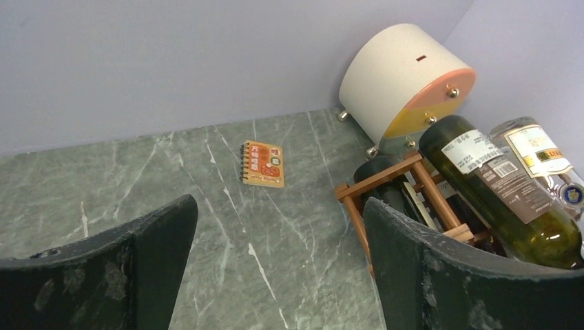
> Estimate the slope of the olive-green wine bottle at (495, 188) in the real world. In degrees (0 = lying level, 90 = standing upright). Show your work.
Ends: upper (433, 123); lower (575, 270)
Axis, lower to upper (right, down, forward): x=-0.45, y=-0.76, z=0.47
Up: x=0.29, y=-0.59, z=-0.75
Result: 2°
